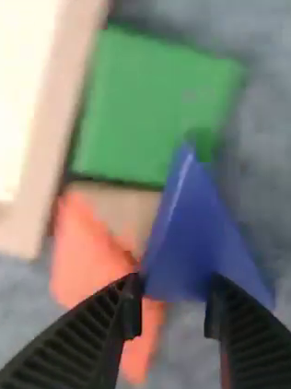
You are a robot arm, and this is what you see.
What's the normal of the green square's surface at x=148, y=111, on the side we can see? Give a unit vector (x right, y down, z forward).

(-0.03, 0.43, -0.90)

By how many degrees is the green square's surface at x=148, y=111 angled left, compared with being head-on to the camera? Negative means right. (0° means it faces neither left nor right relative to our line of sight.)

1

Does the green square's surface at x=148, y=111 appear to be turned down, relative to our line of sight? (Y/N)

Y

